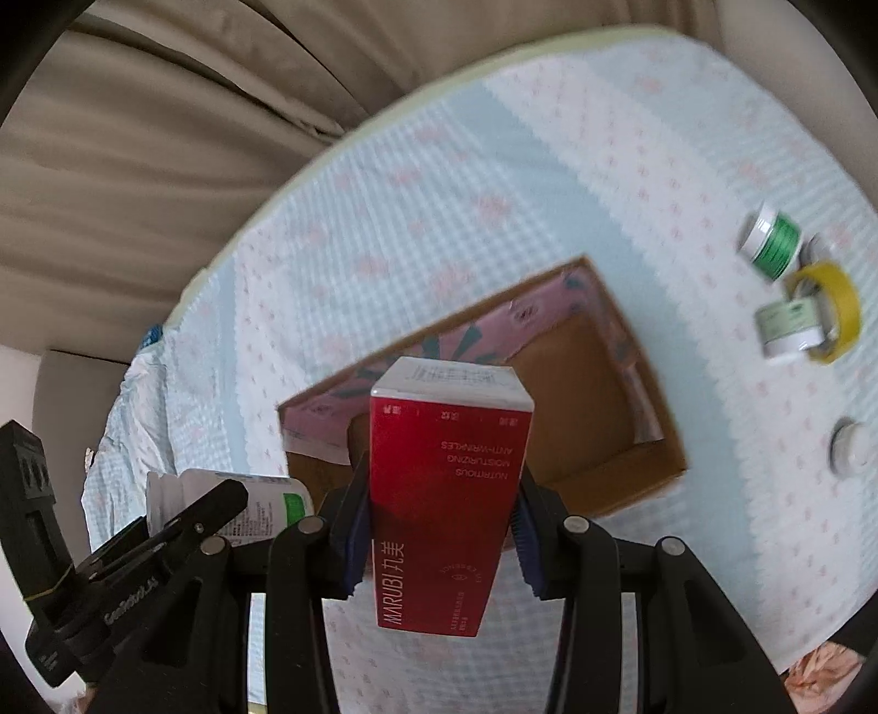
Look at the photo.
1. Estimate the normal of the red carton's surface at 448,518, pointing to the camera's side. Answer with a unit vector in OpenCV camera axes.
(-0.08, 0.15, -0.99)
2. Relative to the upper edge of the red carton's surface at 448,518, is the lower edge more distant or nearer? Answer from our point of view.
more distant
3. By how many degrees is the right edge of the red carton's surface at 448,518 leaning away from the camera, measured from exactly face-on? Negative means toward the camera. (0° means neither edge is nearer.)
-4
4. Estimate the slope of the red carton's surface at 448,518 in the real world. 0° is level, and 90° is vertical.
28°
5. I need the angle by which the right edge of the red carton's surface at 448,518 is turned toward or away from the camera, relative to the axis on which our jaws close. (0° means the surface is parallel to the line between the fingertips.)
5° toward
